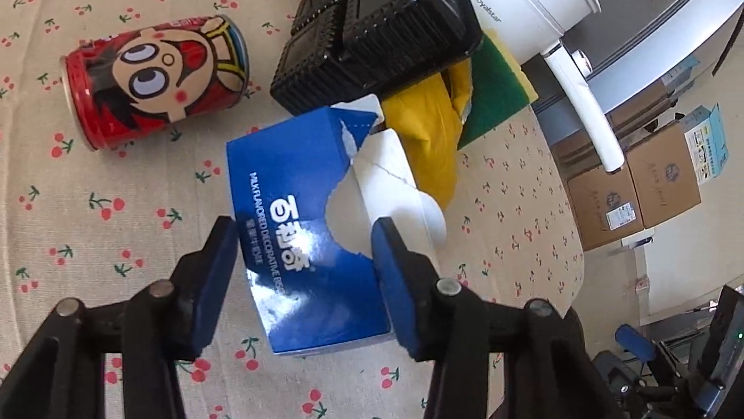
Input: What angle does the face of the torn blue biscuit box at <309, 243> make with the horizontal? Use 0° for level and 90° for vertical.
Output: 43 degrees
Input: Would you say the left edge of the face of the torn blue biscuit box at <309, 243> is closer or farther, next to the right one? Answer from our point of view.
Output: farther
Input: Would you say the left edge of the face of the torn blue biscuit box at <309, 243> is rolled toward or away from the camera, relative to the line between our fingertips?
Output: away from the camera
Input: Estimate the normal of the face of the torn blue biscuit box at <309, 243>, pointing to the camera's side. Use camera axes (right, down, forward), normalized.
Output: [-0.12, -0.09, -0.99]
